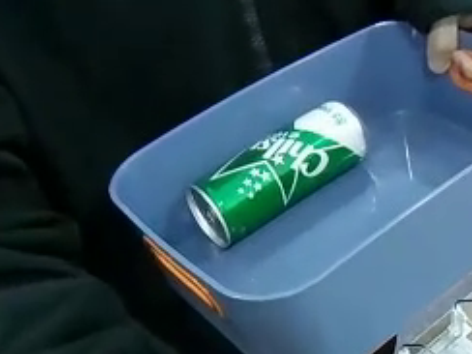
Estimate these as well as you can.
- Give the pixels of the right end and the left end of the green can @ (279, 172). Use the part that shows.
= (360, 122) and (199, 226)
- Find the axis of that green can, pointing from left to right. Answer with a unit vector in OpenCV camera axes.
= x=0.79, y=-0.52, z=0.34
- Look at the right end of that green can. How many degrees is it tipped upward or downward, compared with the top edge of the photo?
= 33 deg up
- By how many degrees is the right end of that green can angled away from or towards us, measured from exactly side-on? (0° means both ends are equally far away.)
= 23 deg away
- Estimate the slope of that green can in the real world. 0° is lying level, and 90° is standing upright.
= 1 deg
